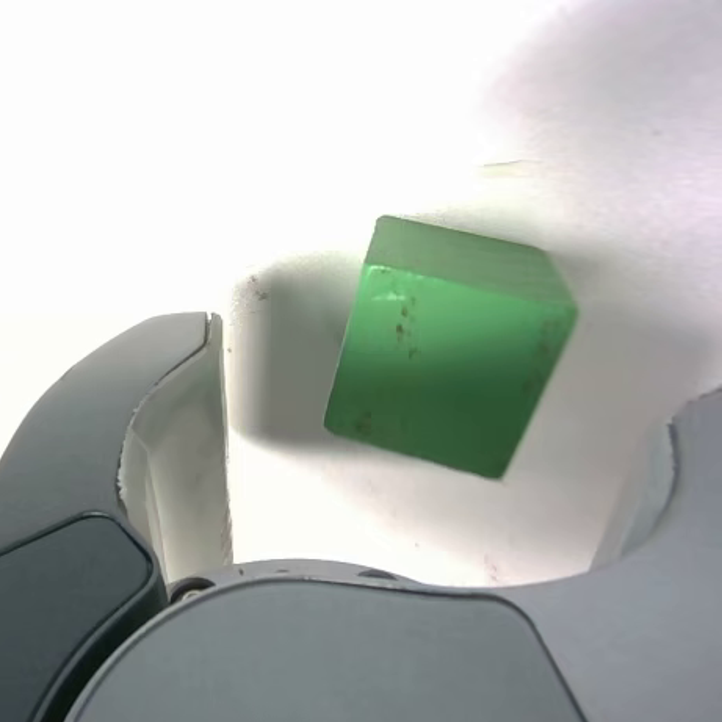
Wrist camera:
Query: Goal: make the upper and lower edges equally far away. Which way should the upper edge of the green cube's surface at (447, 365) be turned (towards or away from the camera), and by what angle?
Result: Turn it 24 degrees away from the camera.
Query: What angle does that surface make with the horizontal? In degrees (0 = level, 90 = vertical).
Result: 2 degrees.
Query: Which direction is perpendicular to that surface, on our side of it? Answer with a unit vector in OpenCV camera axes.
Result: [-0.08, 0.40, -0.91]
